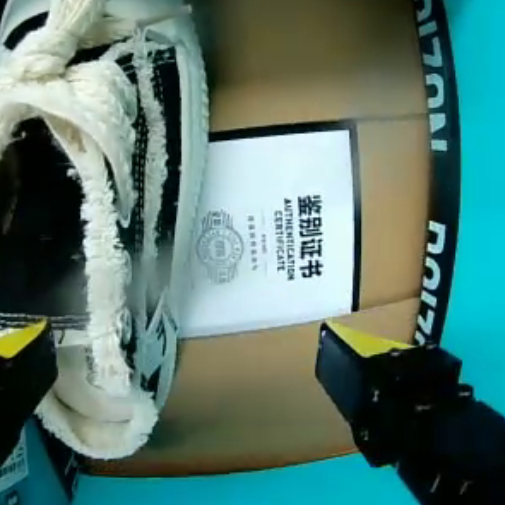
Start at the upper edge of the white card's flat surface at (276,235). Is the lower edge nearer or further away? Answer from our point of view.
Further away.
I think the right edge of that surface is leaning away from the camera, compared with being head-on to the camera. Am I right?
Yes.
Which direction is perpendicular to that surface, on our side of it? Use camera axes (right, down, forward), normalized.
(0.10, 0.31, -0.95)
